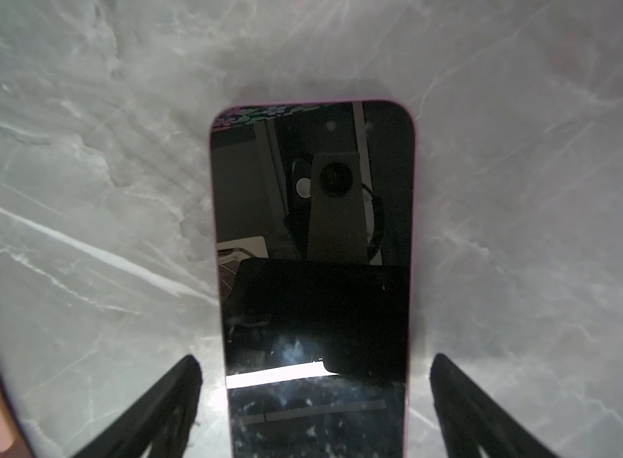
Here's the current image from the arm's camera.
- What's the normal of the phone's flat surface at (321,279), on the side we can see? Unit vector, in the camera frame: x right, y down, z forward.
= (-0.07, 0.11, -0.99)
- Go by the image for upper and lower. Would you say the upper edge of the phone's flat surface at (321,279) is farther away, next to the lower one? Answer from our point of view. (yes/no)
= no
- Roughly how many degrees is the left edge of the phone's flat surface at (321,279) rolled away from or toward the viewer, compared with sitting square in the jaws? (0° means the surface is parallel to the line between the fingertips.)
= away by 4 deg
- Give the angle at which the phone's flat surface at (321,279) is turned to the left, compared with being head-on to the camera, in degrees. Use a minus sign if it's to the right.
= 2
